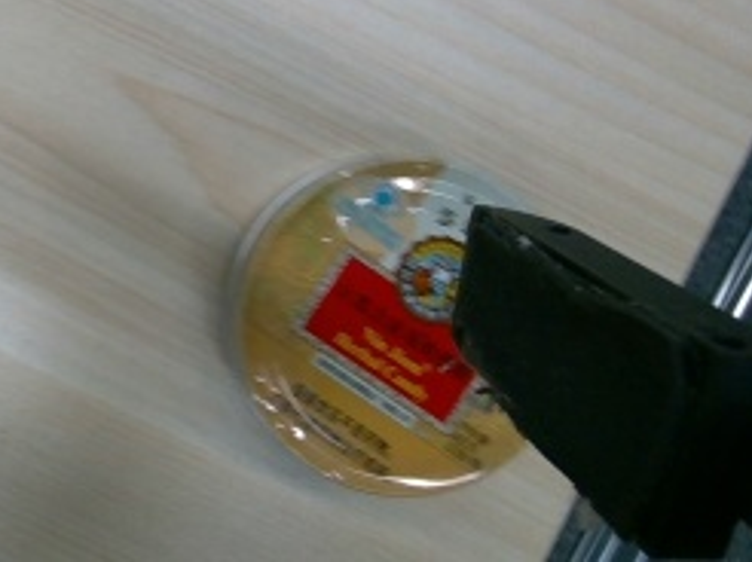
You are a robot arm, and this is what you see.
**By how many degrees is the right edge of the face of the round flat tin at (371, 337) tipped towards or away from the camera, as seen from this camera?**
23° away from the camera

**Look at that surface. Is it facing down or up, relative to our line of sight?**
down

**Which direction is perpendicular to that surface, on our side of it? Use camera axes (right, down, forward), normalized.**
[0.39, 0.13, -0.91]

